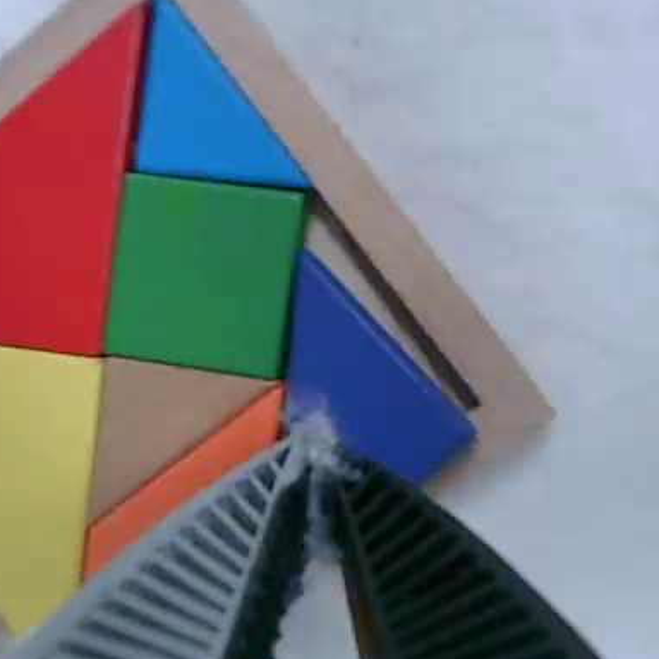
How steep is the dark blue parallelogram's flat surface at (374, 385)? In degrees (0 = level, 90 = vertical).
1°.
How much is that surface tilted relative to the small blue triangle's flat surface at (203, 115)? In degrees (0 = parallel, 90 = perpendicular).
1°.
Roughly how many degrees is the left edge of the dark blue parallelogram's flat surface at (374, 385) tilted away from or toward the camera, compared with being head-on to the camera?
8° away.
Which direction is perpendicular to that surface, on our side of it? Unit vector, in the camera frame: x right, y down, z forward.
(-0.19, 0.03, -0.98)
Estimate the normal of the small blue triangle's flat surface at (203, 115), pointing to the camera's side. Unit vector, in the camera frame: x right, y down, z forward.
(-0.19, 0.02, -0.98)
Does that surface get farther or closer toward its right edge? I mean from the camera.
Closer.
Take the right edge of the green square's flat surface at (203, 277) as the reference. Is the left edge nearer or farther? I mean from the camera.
Farther.
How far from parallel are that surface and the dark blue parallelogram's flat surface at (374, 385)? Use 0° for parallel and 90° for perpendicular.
2°.
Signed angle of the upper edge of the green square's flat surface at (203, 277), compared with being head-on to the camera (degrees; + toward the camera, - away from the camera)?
0
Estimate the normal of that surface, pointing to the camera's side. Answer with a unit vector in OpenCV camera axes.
(-0.19, 0.06, -0.98)
